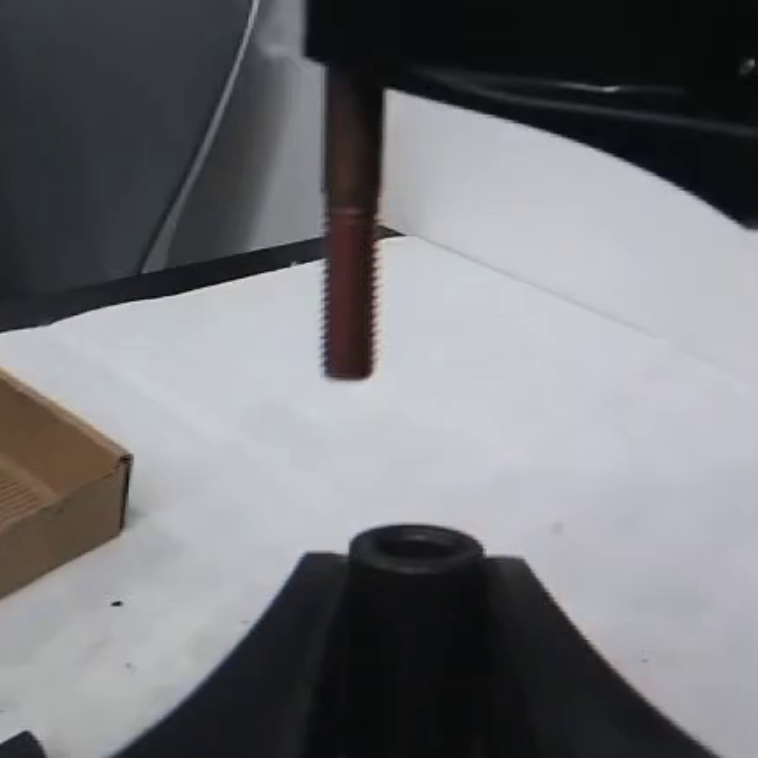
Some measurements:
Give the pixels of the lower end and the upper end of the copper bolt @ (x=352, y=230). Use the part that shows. (x=348, y=379) and (x=357, y=70)
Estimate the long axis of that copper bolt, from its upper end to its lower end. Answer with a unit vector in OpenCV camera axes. (-0.04, 0.93, 0.37)
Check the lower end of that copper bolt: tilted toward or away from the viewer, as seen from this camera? Away from the viewer.
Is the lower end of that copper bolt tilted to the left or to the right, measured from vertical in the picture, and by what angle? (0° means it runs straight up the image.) To the left by 2 degrees.
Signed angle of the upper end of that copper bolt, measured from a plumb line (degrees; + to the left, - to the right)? 6
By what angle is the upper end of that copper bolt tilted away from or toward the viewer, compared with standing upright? Away from the viewer by 6 degrees.
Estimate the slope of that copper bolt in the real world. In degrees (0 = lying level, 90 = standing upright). 81 degrees.
